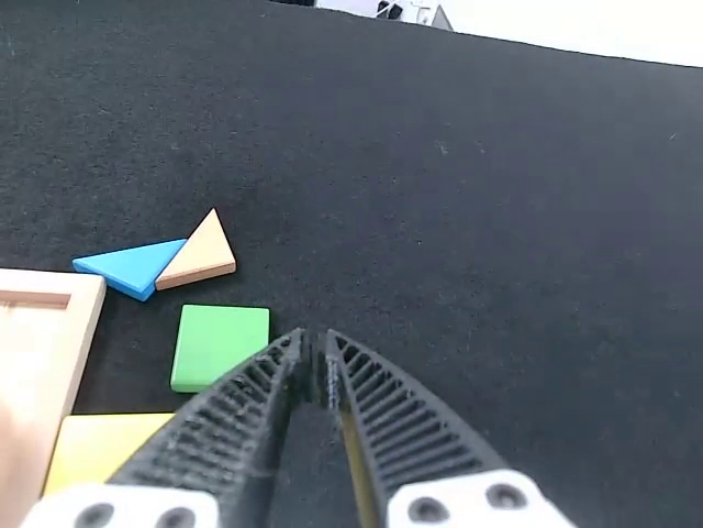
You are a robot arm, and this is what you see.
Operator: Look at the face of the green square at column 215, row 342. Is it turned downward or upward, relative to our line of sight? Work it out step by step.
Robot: Normal (right, down, forward): x=0.14, y=-0.56, z=-0.82
Result: upward
